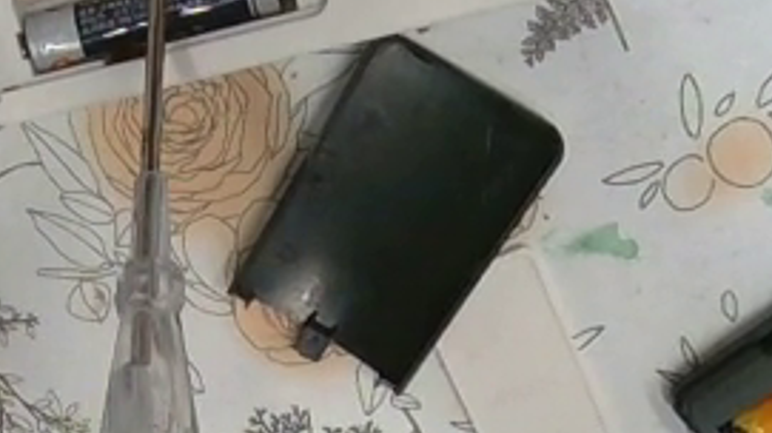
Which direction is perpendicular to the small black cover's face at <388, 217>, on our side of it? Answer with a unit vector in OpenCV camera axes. x=-0.10, y=0.28, z=-0.95
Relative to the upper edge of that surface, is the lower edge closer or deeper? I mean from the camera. deeper
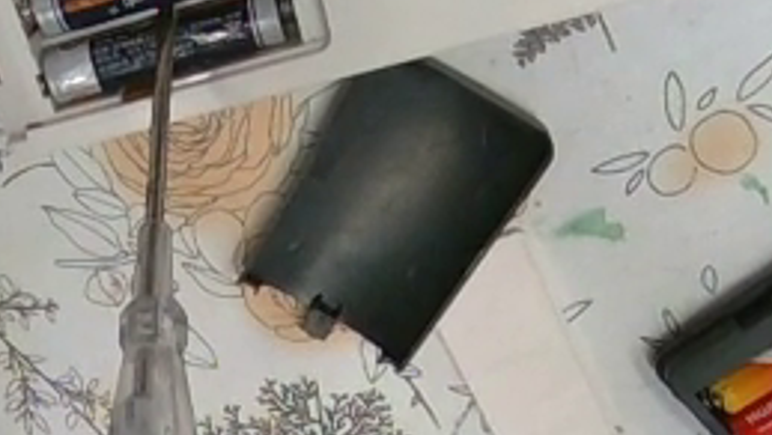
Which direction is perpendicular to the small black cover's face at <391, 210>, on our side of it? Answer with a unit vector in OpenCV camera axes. x=-0.12, y=0.44, z=-0.89
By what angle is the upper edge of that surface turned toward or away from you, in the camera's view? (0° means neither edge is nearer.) toward me by 26 deg
